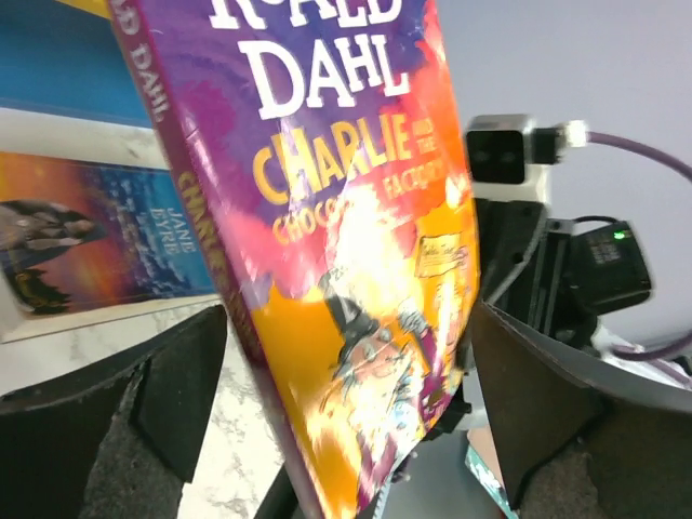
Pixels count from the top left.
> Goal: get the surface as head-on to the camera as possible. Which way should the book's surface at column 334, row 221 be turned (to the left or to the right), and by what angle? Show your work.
Normal (right, down, forward): [0.69, 0.07, -0.72]
Result: Turn it 42° to the left.
